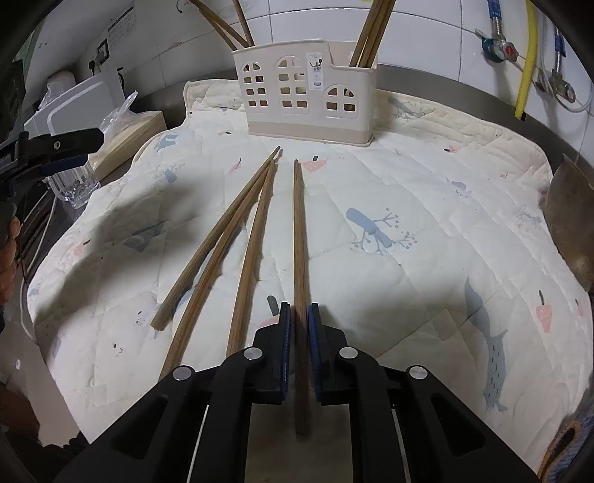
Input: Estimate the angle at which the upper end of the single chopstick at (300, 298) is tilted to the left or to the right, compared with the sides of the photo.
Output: 1° left.
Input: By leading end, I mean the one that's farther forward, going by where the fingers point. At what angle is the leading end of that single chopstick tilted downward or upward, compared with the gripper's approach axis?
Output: 34° up.
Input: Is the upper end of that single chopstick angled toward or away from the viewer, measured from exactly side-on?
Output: Away.
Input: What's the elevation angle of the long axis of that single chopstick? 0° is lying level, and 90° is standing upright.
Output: 1°.
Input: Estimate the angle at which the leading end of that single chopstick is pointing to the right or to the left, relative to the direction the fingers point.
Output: 0°.
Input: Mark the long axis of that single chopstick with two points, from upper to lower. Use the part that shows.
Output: (298, 159) and (302, 436)
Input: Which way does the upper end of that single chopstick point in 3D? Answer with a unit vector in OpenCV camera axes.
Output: [0.00, -0.72, 0.69]
